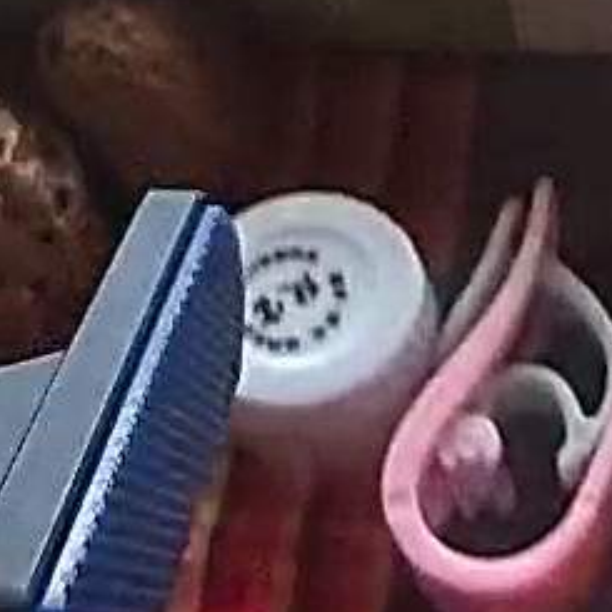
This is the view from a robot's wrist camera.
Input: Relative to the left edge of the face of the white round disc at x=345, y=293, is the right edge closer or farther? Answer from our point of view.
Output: Closer.
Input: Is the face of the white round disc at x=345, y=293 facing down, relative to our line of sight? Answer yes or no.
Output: No.
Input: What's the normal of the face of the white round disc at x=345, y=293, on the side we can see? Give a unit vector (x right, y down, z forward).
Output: [-0.23, -0.50, -0.84]
